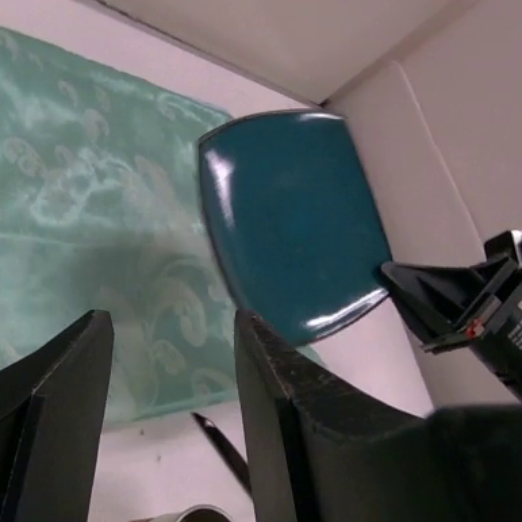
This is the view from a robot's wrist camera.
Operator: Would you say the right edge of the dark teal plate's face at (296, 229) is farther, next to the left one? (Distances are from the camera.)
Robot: yes
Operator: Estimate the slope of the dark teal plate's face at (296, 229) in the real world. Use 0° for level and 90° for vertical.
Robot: 22°
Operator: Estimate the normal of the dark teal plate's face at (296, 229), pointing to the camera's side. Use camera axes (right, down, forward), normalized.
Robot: x=0.55, y=-0.17, z=-0.82
